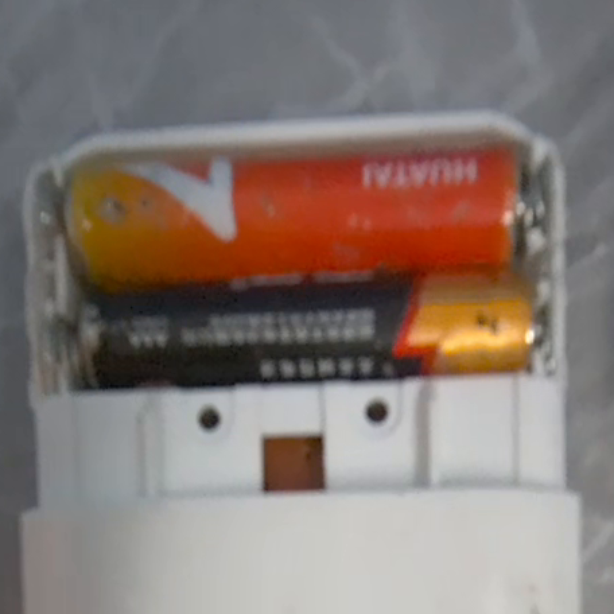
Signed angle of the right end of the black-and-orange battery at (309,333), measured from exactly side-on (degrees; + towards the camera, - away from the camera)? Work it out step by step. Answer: Ends: right (537,323); left (82,343)
Axis, left to right (right, down, forward): x=1.00, y=-0.04, z=-0.07
Result: 4
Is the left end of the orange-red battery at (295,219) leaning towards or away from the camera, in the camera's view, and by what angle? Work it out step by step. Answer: Ends: left (69,226); right (520,212)
Axis, right to left (right, down, forward): x=-1.00, y=0.03, z=0.05
Result: 3 degrees away from the camera
